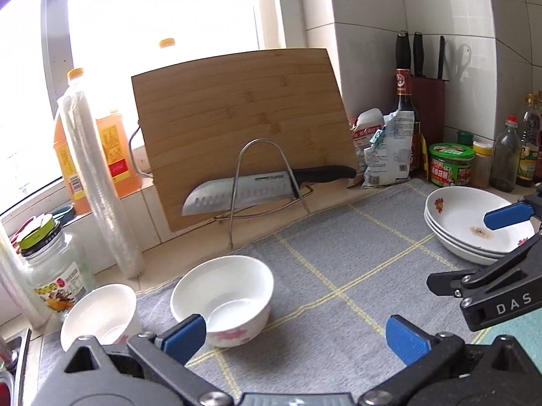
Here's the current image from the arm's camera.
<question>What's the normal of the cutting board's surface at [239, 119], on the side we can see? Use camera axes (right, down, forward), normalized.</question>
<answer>[0.37, 0.02, -0.93]</answer>
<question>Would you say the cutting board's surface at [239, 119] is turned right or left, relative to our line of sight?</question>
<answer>right</answer>
